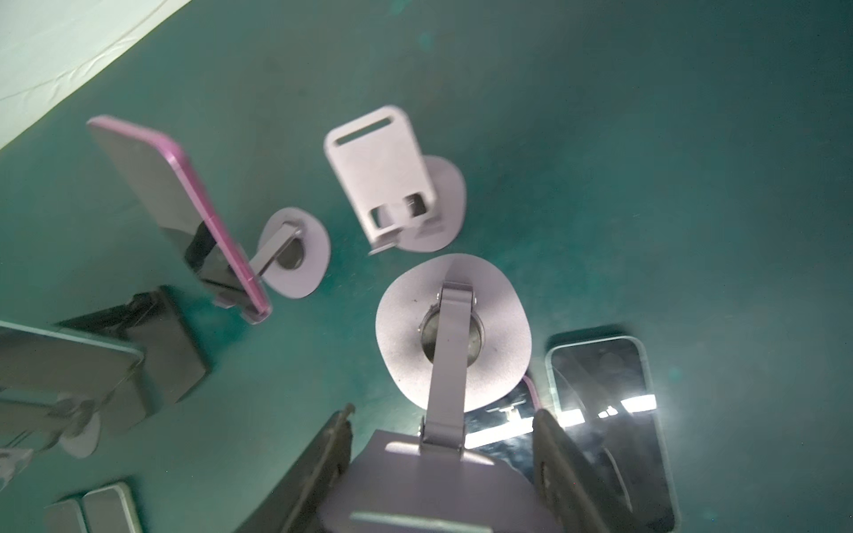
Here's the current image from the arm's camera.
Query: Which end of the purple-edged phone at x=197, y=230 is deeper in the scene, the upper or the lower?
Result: the lower end
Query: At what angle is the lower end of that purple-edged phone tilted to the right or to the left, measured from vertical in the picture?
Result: 35° to the right
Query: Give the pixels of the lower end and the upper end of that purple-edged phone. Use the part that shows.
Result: x=261, y=321 and x=113, y=112
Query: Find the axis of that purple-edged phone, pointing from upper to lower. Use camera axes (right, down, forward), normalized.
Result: x=0.09, y=0.72, z=0.68
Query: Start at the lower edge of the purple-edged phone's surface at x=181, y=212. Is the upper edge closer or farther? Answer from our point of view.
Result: closer
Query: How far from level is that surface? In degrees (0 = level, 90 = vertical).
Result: 41°
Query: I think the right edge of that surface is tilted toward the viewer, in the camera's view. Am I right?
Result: yes
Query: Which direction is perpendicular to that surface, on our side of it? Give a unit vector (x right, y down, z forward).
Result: x=-0.41, y=0.65, z=-0.64
